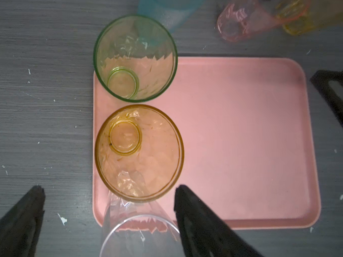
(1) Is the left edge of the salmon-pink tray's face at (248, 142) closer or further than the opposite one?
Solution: closer
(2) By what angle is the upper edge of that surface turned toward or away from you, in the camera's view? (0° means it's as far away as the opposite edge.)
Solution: toward me by 5 deg
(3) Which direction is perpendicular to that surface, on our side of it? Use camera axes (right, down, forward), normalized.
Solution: (0.37, 0.03, -0.93)
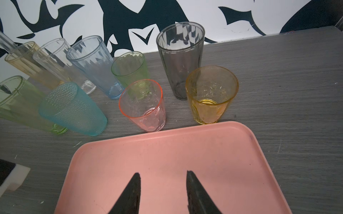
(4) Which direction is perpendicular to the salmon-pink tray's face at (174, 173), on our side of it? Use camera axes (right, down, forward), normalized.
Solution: (-0.14, -0.55, -0.82)
